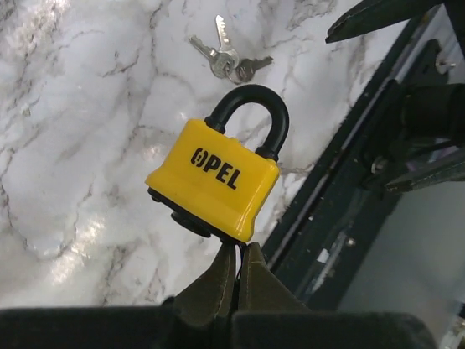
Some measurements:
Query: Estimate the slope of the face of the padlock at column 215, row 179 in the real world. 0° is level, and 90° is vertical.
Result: 43°.
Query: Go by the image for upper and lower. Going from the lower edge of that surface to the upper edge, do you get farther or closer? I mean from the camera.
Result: Farther.
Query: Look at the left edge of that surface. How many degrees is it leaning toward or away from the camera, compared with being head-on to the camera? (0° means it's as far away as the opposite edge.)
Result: Away by 10°.
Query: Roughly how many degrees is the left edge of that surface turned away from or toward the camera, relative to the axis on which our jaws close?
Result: Away by 2°.
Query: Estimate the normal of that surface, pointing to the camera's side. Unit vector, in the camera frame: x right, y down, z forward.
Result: [-0.12, -0.24, -0.96]
